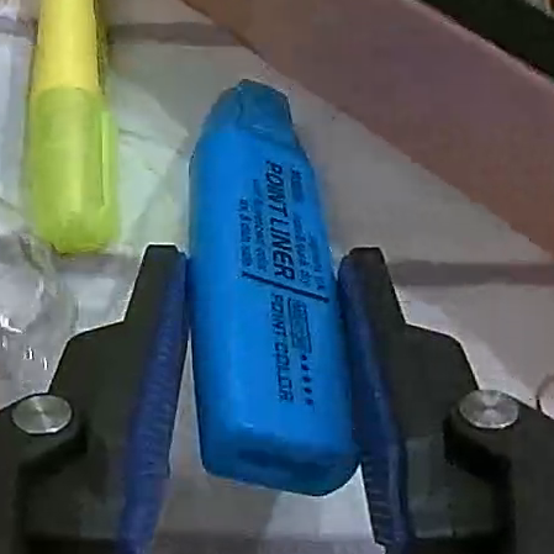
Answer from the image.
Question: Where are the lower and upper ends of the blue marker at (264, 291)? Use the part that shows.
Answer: (282, 499) and (246, 82)

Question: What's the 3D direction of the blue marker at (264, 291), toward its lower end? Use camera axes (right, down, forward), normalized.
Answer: (0.08, 0.86, -0.51)

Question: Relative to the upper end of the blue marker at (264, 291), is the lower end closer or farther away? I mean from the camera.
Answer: Closer.

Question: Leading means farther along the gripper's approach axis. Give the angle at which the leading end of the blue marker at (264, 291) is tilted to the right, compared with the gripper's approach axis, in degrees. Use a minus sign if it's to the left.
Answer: -5

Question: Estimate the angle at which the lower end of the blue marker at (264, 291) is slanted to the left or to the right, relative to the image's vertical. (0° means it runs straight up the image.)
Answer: 5° to the right.

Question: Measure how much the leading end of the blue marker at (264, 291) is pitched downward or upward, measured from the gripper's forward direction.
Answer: 30° upward.

